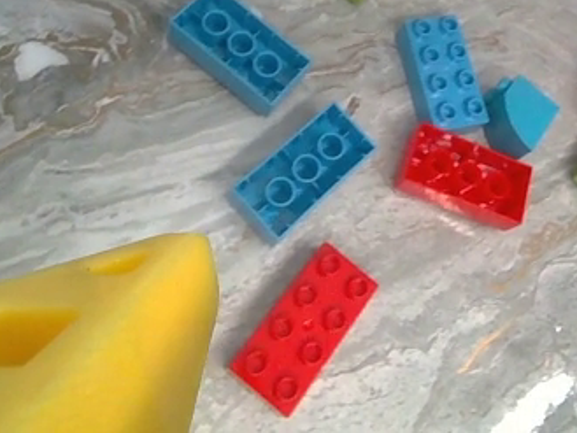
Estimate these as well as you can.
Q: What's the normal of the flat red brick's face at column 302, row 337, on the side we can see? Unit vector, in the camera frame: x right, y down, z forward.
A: (0.18, -0.19, -0.97)
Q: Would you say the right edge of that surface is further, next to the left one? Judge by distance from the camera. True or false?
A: True.
